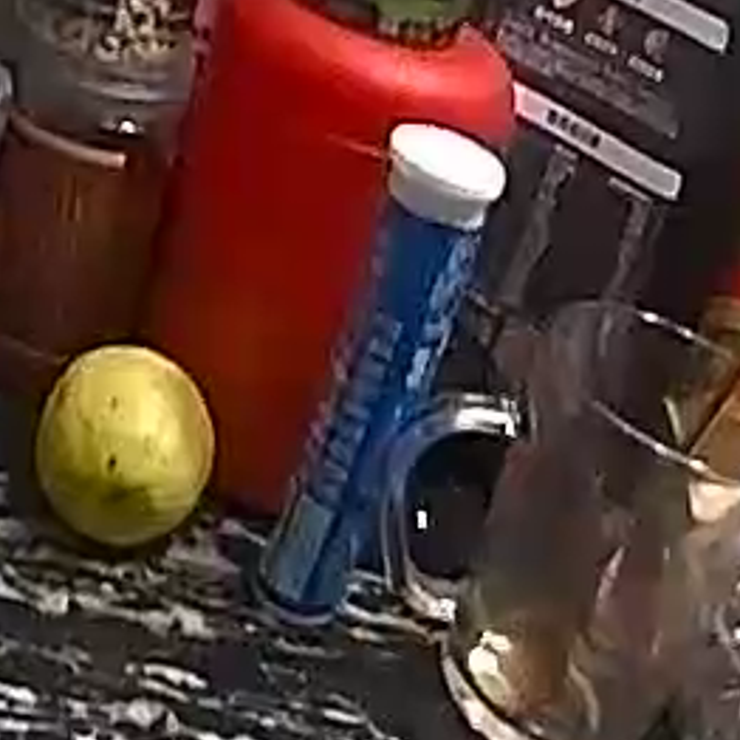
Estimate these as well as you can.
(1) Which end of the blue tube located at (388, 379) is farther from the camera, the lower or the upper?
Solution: the lower end
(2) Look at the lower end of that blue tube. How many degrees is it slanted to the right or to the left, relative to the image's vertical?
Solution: to the left by 18 degrees
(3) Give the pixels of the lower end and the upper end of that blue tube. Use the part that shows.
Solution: (302, 622) and (458, 131)
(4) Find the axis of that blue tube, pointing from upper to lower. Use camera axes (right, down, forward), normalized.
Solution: [-0.30, 0.85, 0.44]
